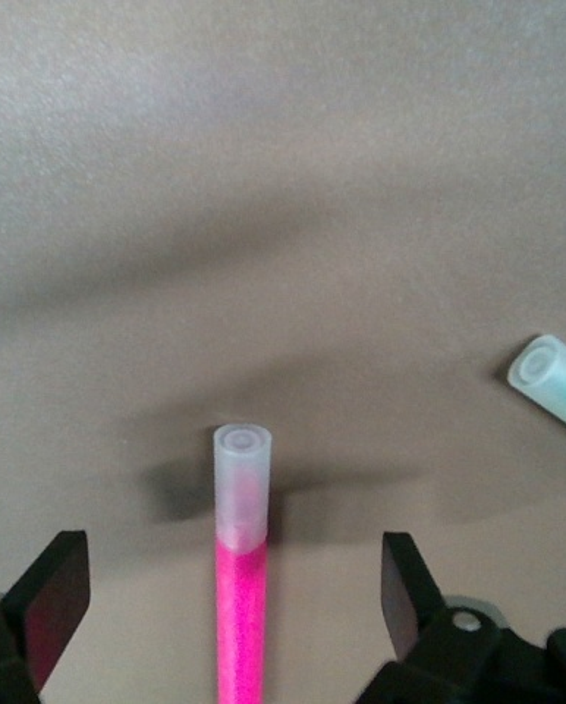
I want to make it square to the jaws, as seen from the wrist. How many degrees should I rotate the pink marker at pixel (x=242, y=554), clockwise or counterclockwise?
Turn it CCW by 2°.

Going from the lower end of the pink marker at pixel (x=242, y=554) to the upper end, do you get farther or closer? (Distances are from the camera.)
Closer.

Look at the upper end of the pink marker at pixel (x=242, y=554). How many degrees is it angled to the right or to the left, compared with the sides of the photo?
0°.

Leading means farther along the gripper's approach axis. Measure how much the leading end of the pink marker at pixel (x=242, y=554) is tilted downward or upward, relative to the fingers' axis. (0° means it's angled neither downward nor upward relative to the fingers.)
Down by 69°.

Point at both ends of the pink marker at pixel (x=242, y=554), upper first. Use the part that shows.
(x=242, y=424) and (x=242, y=703)

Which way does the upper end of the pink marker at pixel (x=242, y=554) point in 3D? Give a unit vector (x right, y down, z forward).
(0.03, -0.90, -0.43)

